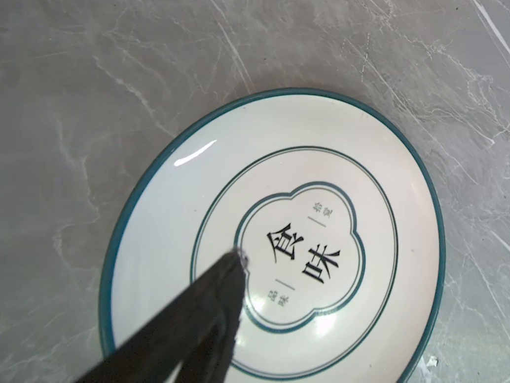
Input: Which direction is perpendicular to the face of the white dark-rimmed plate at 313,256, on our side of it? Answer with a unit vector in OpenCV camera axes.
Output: (-0.15, 0.00, -0.99)
